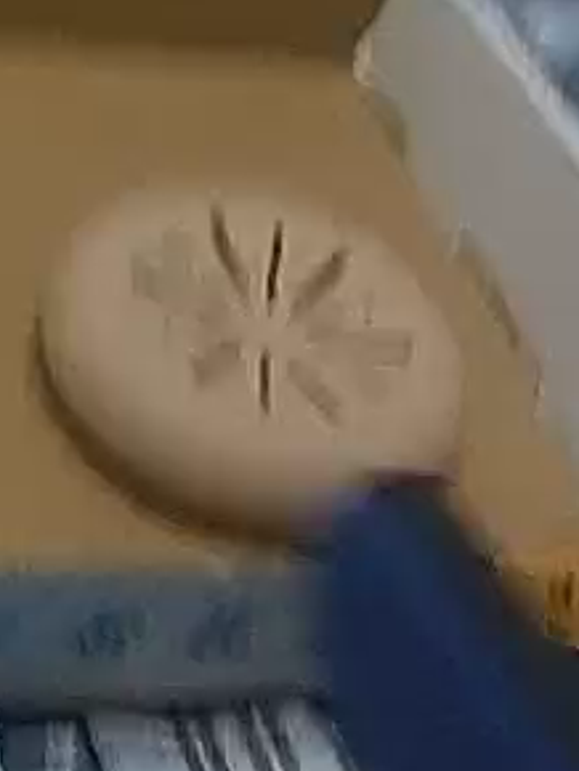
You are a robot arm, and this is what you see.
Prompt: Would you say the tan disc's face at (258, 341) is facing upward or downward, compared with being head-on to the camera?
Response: Upward

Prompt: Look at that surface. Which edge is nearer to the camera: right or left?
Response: The left edge

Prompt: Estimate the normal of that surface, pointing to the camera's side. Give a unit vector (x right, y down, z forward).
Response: x=0.34, y=-0.70, z=-0.63

